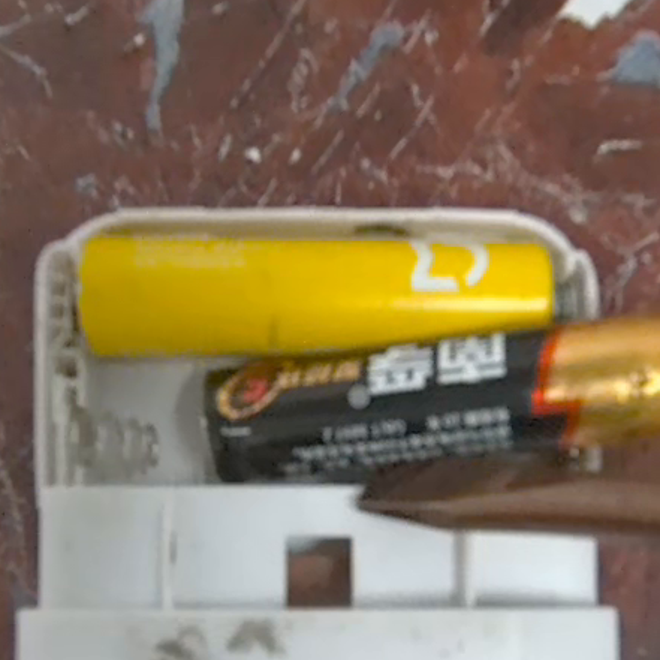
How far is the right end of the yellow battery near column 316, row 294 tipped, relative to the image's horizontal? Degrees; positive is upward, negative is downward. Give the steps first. Ends: right column 554, row 283; left column 77, row 304
Result: 3
